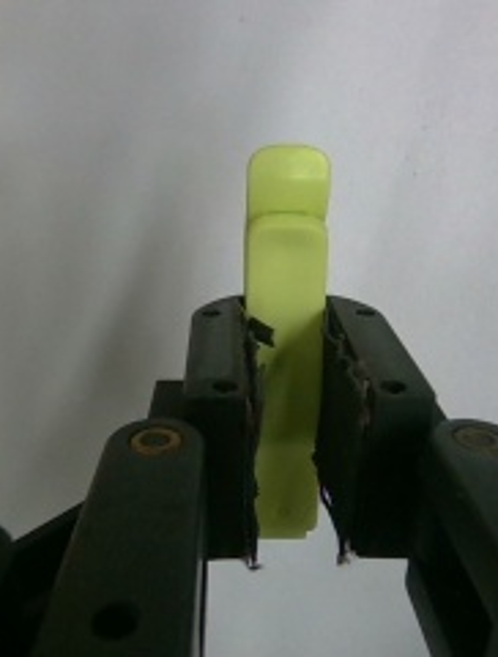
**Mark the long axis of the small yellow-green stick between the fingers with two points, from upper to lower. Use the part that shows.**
<290, 146> and <287, 538>

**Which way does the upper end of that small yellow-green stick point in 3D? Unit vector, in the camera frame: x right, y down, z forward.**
(-0.01, -0.95, -0.30)

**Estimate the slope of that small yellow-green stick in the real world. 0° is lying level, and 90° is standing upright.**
13°

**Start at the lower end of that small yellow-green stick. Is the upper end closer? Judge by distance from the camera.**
yes

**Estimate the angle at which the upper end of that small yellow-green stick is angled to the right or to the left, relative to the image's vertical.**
right by 1°

